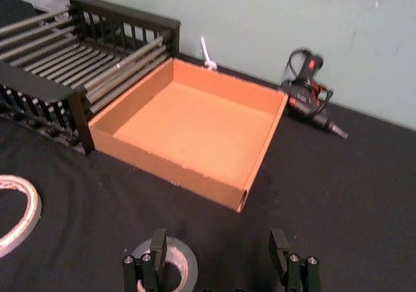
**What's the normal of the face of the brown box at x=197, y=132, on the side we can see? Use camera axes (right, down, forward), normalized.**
x=0.09, y=-0.72, z=-0.69

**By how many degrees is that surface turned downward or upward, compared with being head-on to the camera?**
49 degrees upward

